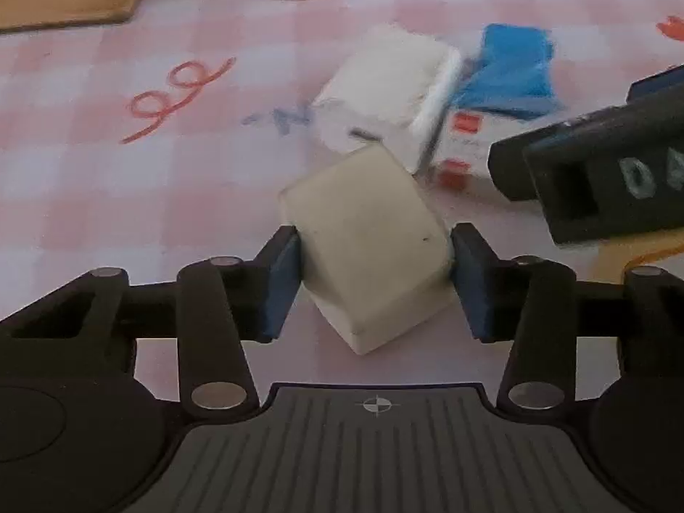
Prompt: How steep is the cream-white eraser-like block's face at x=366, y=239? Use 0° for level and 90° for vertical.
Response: 3 deg.

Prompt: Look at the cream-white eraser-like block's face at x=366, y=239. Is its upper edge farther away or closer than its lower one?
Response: Farther away.

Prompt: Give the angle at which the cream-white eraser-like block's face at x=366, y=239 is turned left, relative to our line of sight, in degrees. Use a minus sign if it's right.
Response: 2

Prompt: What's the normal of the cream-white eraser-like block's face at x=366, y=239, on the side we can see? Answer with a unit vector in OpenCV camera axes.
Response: [-0.07, -0.44, -0.90]

